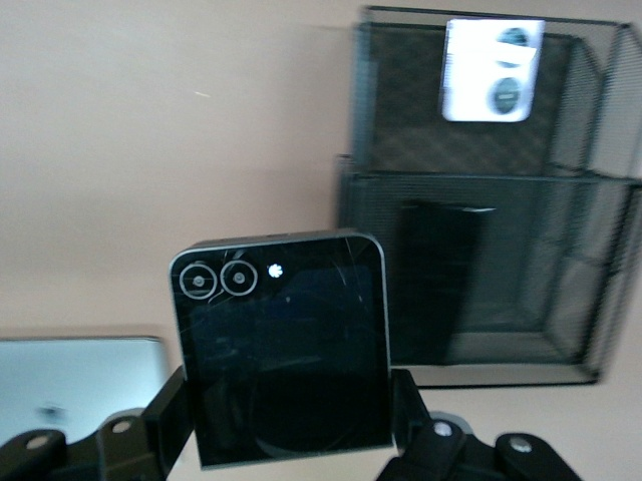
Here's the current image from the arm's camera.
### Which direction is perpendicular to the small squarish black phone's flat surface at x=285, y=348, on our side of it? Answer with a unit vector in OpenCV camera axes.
x=0.05, y=0.14, z=-0.99

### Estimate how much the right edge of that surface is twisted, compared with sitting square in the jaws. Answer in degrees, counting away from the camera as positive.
3

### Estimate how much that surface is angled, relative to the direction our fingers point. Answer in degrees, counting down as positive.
2

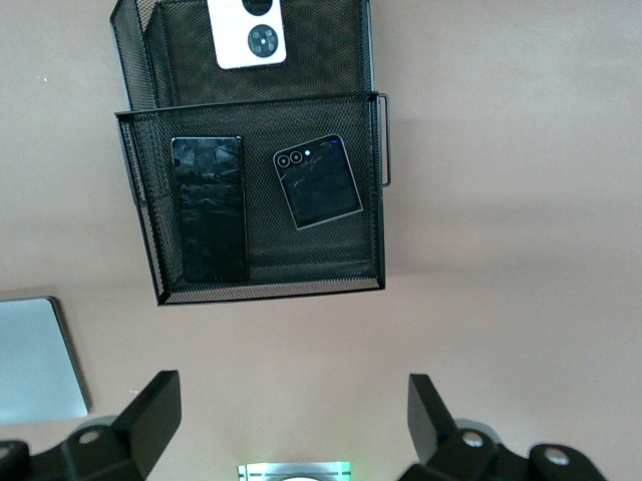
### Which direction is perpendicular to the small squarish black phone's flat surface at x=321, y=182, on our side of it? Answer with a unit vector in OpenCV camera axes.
x=0.03, y=0.41, z=-0.91

